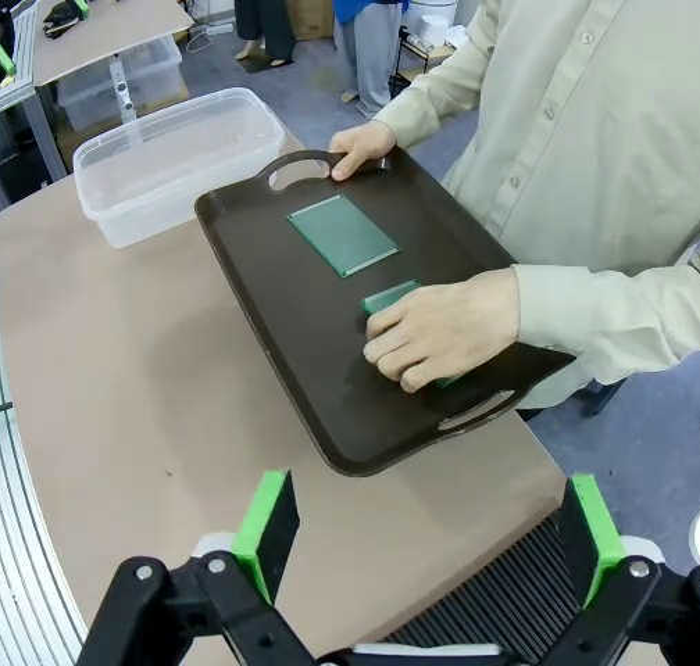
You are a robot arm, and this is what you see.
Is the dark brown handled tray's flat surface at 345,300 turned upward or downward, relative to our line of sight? Up
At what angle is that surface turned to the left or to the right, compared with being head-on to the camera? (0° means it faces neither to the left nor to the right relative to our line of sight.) 0°
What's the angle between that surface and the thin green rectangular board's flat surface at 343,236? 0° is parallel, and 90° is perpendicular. 2°
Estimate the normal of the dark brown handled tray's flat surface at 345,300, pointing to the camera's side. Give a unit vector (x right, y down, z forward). x=0.00, y=-0.56, z=-0.83
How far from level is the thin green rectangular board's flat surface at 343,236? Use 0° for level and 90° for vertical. 2°
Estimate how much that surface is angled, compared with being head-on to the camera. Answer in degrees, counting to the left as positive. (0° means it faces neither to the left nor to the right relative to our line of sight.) -2
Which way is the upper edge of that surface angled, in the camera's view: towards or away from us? Away
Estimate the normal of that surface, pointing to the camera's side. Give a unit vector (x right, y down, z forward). x=0.02, y=-0.54, z=-0.84
